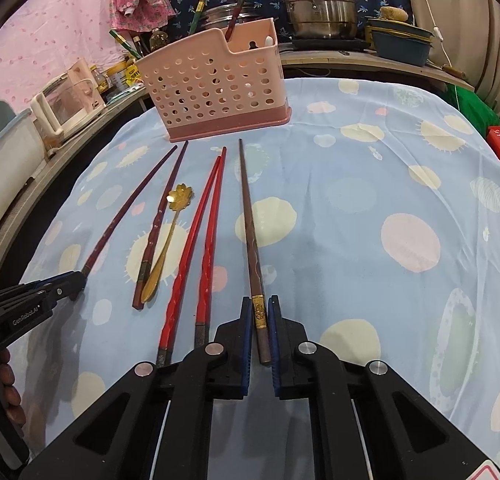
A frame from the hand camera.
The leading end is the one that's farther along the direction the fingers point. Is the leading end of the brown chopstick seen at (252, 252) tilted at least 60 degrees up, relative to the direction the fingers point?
no

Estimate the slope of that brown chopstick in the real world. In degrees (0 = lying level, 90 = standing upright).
2 degrees

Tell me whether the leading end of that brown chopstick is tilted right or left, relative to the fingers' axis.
left

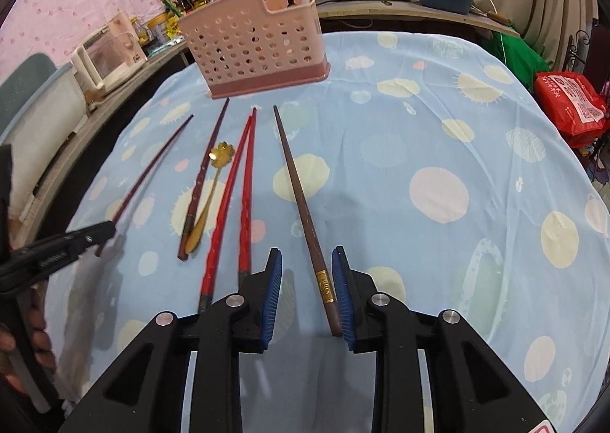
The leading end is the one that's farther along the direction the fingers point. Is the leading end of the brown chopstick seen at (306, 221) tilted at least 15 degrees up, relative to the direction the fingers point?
yes

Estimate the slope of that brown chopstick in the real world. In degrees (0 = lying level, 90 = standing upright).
1 degree

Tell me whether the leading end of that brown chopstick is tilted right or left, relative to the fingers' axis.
left

